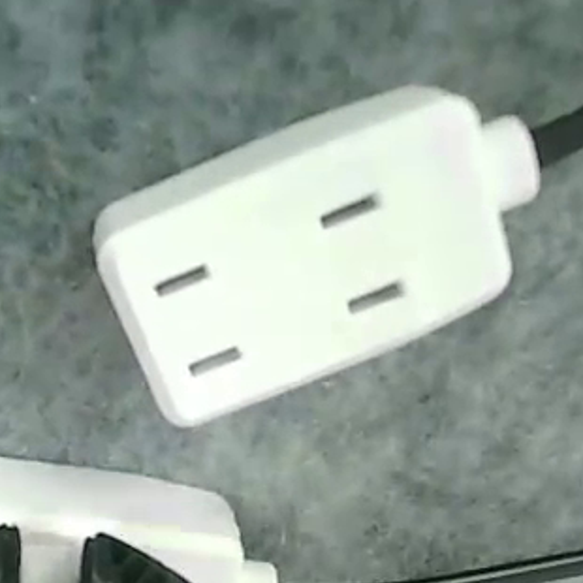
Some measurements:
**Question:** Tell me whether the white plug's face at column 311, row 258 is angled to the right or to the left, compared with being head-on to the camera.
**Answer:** Right

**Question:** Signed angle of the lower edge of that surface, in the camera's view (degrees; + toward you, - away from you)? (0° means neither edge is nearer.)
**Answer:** -12

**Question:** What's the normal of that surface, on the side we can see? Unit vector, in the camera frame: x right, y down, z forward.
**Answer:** (0.20, 0.24, -0.95)

